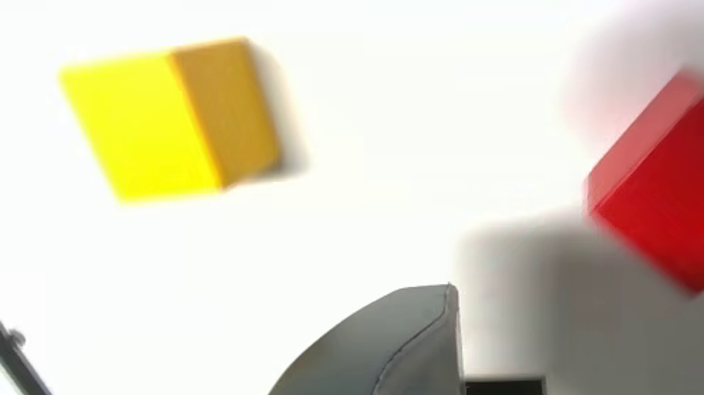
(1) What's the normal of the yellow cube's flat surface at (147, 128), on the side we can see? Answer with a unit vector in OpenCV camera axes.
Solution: x=-0.34, y=0.31, z=-0.89
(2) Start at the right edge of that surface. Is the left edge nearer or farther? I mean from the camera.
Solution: farther
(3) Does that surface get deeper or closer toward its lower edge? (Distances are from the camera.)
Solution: deeper
